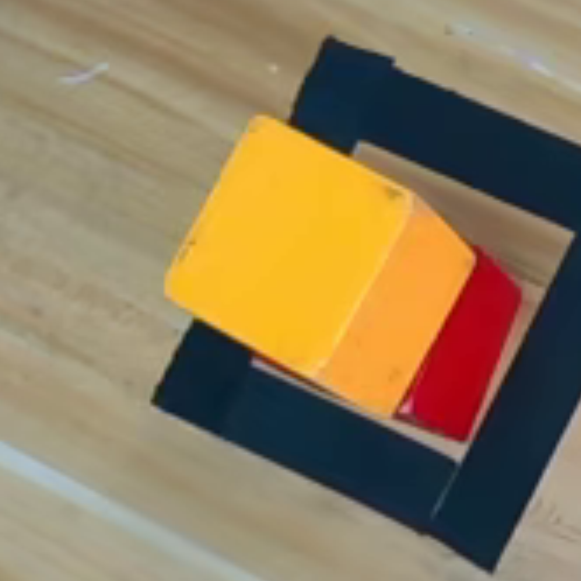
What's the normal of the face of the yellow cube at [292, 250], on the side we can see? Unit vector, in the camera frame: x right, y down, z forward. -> x=-0.41, y=-0.26, z=-0.87
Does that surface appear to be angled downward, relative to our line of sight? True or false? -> False.
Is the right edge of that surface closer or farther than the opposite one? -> Closer.
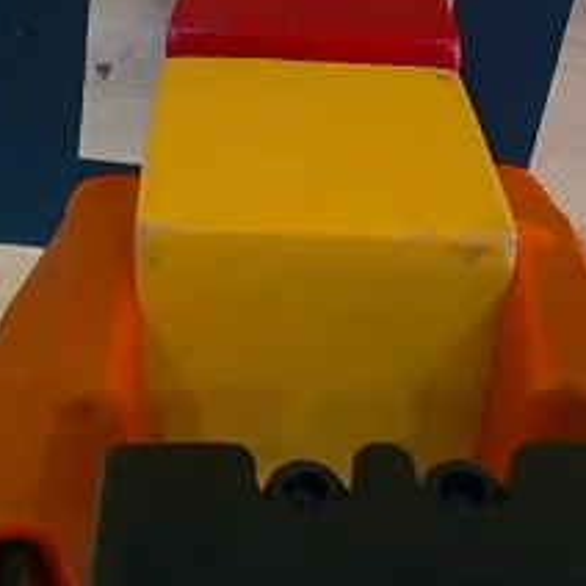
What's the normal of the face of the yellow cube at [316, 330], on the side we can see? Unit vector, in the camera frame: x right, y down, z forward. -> x=0.02, y=0.59, z=-0.81
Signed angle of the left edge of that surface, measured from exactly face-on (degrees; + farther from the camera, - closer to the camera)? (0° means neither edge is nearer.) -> -3
